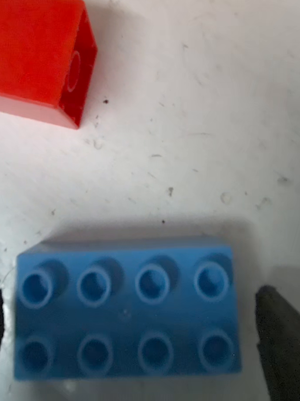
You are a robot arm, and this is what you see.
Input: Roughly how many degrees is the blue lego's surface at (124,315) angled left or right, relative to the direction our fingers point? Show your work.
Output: Normal (right, down, forward): x=0.07, y=0.00, z=-1.00
Fingers: x=-0.06, y=-0.63, z=0.77
Result: 0 degrees
